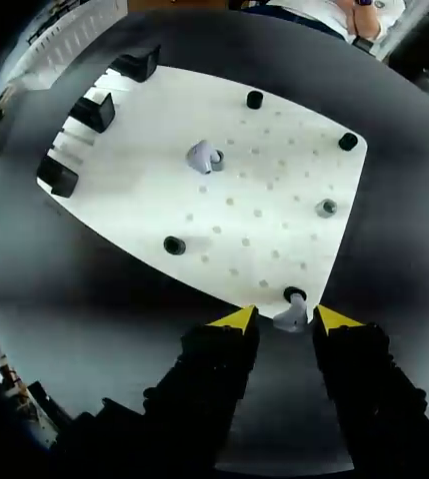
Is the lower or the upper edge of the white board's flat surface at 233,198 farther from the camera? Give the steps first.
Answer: Normal (right, down, forward): [-0.11, -0.09, -0.99]
Result: The upper edge.
